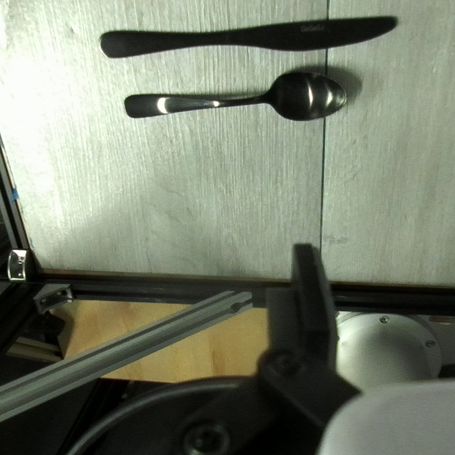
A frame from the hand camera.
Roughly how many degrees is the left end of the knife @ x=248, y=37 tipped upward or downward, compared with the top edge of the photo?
3° downward.
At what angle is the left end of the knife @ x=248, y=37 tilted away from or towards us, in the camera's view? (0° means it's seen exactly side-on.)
10° away from us.
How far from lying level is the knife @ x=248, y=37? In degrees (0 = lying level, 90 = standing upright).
0°.
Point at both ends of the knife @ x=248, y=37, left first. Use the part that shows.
x=100, y=44 and x=396, y=31
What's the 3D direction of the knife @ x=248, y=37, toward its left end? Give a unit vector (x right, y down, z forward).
(-0.98, -0.01, 0.21)
